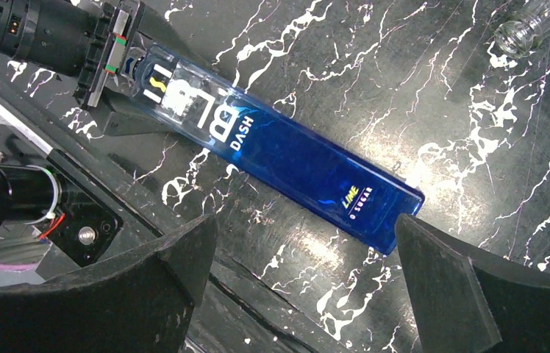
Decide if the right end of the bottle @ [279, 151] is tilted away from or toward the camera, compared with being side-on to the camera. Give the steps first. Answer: Ends: right [407, 229]; left [135, 64]
Axis, left to right (right, down, forward): x=0.83, y=0.52, z=-0.22
Result: toward the camera
